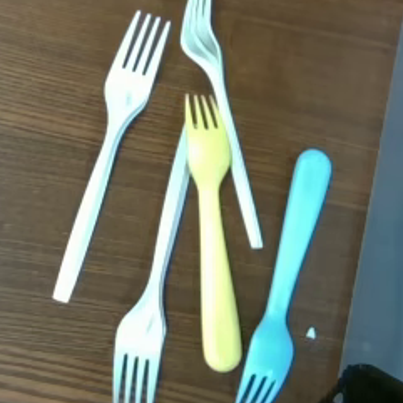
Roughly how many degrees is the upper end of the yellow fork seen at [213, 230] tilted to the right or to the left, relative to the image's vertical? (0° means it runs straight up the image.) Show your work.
Ends: upper [203, 94]; lower [222, 372]
Result: 4 degrees to the left.
